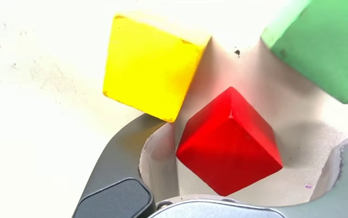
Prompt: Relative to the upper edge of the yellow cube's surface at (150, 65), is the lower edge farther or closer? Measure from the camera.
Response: Farther

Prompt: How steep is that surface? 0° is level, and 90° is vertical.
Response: 2 degrees

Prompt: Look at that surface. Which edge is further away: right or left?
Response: Left

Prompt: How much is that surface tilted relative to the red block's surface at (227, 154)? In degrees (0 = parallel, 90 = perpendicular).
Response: 1 degree

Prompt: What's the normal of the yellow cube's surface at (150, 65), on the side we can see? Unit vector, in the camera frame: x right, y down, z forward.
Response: (-0.21, 0.41, -0.89)

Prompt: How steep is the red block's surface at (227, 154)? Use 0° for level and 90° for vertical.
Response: 2 degrees

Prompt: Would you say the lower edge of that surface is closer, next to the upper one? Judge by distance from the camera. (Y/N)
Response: N

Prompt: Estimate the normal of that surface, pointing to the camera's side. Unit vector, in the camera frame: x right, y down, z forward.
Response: (-0.22, 0.41, -0.89)

